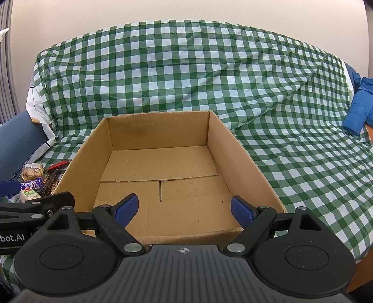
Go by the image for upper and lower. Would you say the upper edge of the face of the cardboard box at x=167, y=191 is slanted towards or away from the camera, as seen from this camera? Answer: Away
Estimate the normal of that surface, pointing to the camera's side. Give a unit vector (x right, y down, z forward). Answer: x=0.00, y=-0.84, z=-0.55
